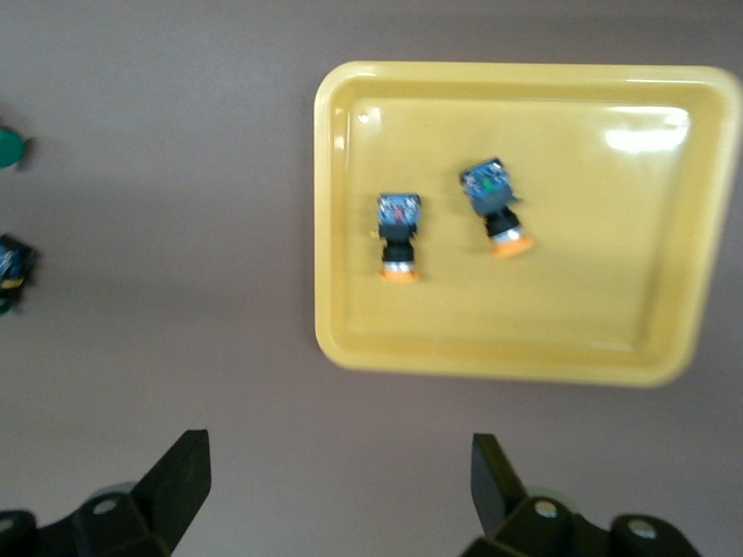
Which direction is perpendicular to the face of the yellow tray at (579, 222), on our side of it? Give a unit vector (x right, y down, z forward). x=-0.09, y=0.25, z=-0.96
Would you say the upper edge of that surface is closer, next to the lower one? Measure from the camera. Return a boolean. True
